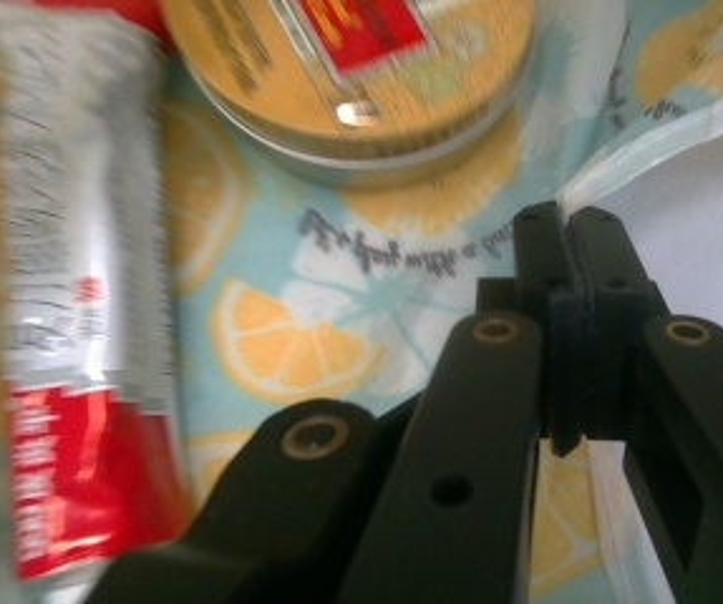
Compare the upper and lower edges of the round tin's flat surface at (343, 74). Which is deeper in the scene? the upper edge
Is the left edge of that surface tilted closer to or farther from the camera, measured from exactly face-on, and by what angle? farther from the camera by 10°
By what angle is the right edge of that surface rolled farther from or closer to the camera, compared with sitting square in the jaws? farther from the camera by 8°
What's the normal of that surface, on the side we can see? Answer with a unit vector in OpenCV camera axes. x=-0.15, y=-0.17, z=-0.97
